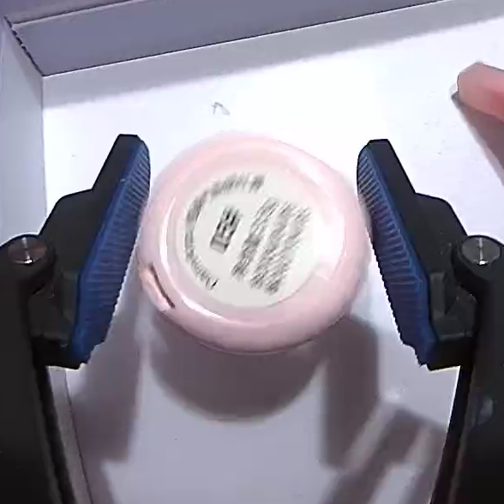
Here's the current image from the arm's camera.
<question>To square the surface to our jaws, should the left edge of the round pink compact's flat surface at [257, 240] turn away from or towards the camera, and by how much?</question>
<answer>turn it away from the camera by 1°</answer>
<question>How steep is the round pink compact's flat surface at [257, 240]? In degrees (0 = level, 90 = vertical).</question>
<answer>5°</answer>
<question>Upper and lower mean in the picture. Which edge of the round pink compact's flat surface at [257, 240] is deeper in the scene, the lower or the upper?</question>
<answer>upper</answer>
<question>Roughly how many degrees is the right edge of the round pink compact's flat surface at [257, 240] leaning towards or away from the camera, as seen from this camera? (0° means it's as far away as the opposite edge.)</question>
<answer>away by 3°</answer>
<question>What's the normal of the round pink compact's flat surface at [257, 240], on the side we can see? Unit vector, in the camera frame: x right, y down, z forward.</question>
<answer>[0.05, -0.20, -0.98]</answer>
